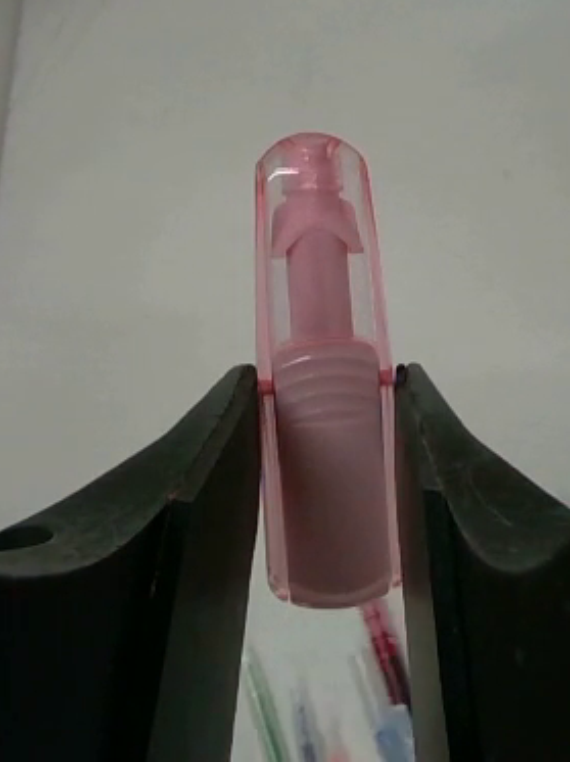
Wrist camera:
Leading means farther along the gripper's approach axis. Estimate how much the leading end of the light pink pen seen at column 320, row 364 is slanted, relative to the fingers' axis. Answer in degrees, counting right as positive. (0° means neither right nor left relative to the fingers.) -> -2
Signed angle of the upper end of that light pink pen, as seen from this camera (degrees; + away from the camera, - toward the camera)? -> 5
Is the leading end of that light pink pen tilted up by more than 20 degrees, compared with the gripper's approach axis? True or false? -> true
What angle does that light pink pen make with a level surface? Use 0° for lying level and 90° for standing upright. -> 1 degree
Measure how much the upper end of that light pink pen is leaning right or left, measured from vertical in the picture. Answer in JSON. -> {"direction": "left", "degrees": 2}
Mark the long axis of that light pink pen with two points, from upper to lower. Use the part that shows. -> column 312, row 133 and column 329, row 608
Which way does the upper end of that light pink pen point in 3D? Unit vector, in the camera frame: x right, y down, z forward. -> x=-0.03, y=-1.00, z=0.07
